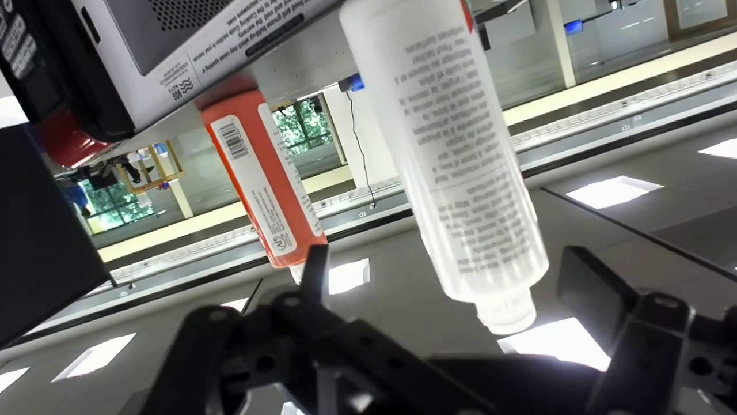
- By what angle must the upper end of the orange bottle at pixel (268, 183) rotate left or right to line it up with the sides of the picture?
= turn it right by 26°
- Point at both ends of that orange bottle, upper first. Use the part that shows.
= (226, 98) and (307, 262)
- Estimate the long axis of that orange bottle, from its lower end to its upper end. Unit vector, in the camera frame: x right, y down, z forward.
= (-0.39, -0.89, -0.23)
